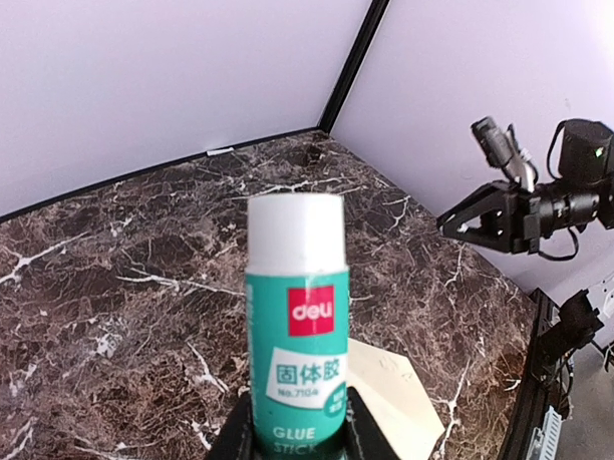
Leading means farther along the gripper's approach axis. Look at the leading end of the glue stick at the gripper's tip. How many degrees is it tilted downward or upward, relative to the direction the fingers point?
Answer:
65 degrees upward
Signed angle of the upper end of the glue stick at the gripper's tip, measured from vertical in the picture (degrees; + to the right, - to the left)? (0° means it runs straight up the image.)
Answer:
2
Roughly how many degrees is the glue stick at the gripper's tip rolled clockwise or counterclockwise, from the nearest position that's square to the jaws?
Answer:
3 degrees clockwise
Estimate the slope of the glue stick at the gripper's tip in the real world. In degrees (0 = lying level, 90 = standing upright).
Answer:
45 degrees
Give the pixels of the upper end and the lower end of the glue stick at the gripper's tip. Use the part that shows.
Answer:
column 302, row 193 and column 291, row 459
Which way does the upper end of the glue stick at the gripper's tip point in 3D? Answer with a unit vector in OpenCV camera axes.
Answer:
[0.04, -1.00, 0.00]
